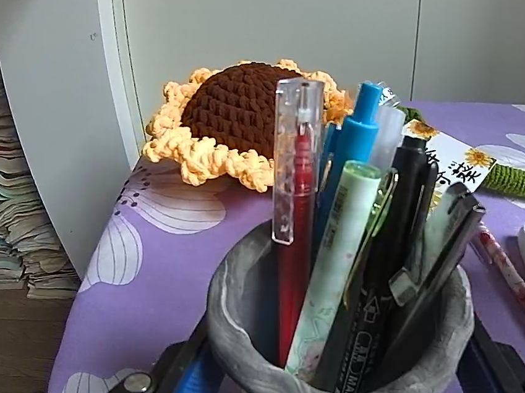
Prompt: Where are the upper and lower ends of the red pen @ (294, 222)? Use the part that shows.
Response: (305, 77) and (288, 367)

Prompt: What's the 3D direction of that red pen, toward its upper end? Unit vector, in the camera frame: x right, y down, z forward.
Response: [0.04, -0.97, -0.25]

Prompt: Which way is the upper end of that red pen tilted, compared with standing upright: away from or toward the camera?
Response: away

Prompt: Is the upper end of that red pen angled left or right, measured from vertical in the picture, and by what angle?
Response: right by 3 deg

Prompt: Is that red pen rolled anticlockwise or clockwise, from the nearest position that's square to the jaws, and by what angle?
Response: clockwise by 5 deg

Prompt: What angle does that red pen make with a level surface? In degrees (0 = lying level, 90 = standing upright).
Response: 69 deg

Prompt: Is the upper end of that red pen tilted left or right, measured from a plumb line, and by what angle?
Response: right by 7 deg

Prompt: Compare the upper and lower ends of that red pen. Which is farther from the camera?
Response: lower

